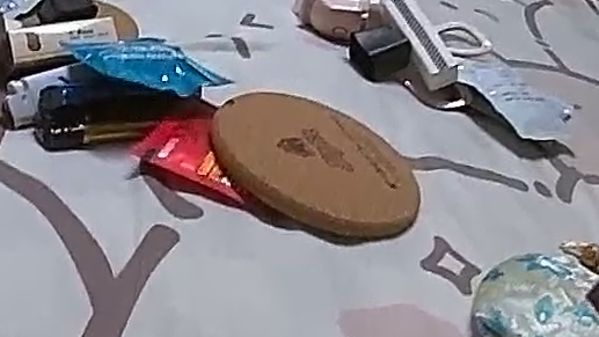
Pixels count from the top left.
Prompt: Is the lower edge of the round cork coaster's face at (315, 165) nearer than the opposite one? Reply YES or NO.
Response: YES

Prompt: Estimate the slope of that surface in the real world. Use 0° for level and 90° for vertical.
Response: 6 degrees

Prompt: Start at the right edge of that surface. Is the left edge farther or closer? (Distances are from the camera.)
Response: closer

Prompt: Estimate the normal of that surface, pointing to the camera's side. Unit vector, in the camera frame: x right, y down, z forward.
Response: (0.37, -0.78, -0.50)

